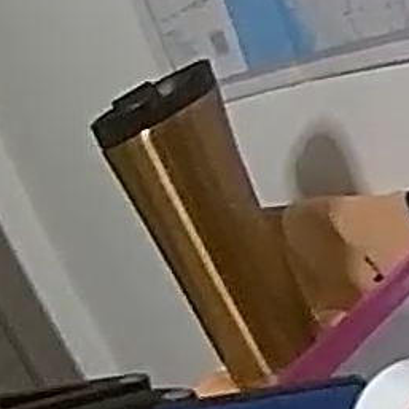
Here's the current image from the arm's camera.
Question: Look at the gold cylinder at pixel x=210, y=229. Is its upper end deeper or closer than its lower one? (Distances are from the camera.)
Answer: closer

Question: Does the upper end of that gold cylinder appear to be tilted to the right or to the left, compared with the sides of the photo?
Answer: to the left

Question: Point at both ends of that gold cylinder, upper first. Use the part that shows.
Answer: x=145, y=83 and x=284, y=372

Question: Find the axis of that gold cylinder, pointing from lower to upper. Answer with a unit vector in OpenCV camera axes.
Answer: [-0.44, -0.85, -0.29]

